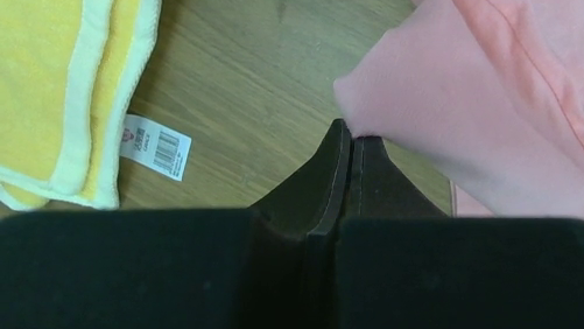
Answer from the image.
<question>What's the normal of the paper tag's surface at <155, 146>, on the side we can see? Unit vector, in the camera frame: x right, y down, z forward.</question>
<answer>(-0.33, 0.43, -0.84)</answer>
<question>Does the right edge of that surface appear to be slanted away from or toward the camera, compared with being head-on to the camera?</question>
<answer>Toward the camera.</answer>
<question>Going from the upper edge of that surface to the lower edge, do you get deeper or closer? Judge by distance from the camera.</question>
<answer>Deeper.</answer>
